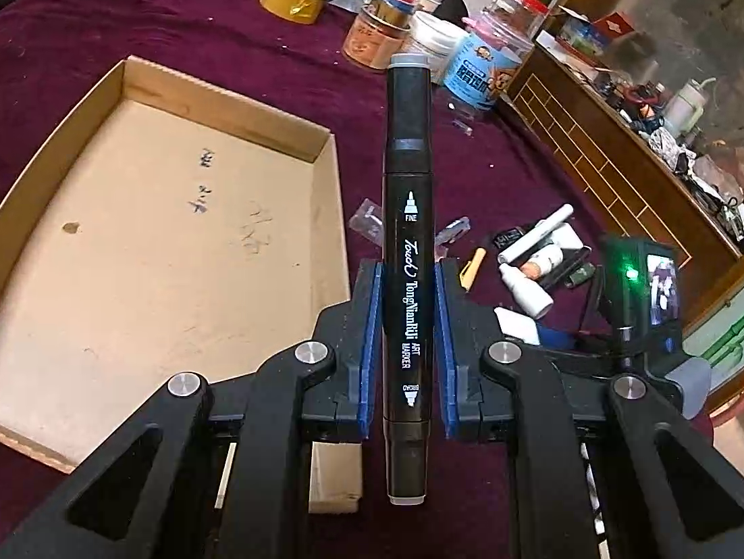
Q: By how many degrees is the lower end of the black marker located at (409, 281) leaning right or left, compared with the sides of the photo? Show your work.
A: Ends: lower (406, 504); upper (410, 53)
Result: Left by 1°
